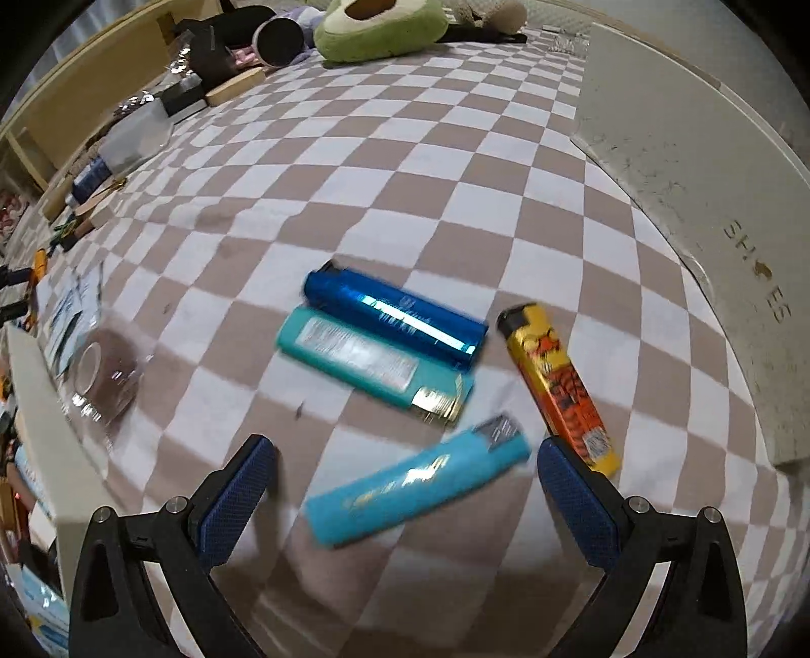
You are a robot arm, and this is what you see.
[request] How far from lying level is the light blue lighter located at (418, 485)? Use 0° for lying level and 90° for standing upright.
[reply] 0°
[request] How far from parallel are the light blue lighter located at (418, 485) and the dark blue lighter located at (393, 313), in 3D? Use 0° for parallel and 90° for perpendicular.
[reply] 53°
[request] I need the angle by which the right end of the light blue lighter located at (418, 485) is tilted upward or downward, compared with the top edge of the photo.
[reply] up by 25°
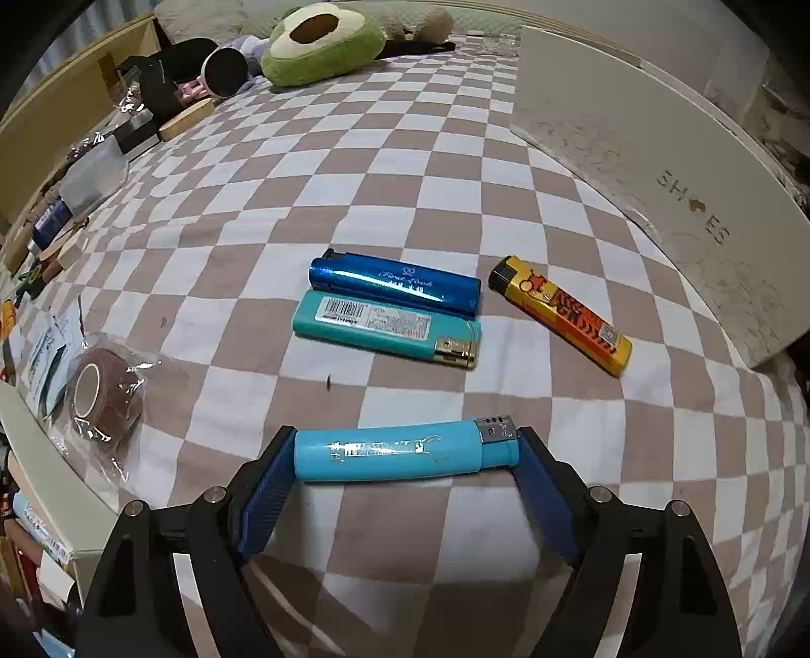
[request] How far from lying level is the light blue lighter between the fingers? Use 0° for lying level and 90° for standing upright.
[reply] 0°
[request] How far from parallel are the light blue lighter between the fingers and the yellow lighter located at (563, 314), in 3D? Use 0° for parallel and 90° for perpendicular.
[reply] 48°
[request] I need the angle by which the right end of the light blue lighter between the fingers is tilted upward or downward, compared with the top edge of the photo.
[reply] up by 5°
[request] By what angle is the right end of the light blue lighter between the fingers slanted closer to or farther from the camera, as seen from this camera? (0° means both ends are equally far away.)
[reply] farther by 1°
